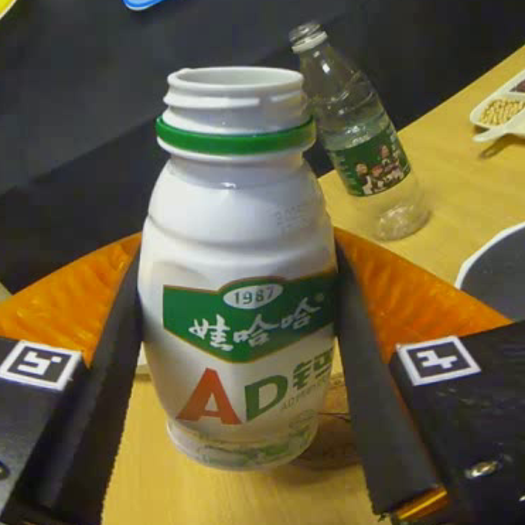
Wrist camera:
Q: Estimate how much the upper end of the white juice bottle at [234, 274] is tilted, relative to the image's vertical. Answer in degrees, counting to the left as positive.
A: 1
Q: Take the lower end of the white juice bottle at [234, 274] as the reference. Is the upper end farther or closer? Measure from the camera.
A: Closer.
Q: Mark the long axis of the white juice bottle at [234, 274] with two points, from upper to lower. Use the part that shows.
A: [232, 66] and [239, 470]
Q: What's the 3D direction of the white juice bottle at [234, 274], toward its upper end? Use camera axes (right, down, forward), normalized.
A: x=0.00, y=-0.92, z=-0.38
